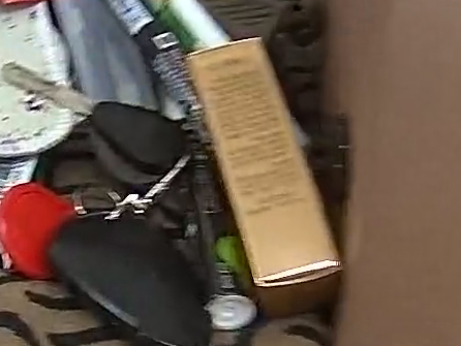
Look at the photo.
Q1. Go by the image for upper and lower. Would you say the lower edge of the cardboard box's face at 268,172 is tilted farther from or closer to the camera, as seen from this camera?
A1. Closer.

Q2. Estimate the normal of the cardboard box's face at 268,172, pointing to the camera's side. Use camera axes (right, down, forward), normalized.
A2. x=-0.06, y=-0.44, z=-0.89

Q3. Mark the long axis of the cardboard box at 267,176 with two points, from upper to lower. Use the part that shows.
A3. 221,43 and 308,310

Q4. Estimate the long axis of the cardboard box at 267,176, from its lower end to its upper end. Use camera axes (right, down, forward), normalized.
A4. x=-0.26, y=-0.86, z=0.44

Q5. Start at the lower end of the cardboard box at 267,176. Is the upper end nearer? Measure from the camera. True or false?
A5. False.

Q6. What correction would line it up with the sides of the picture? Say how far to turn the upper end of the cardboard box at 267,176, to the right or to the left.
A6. Turn it right by 18 deg.

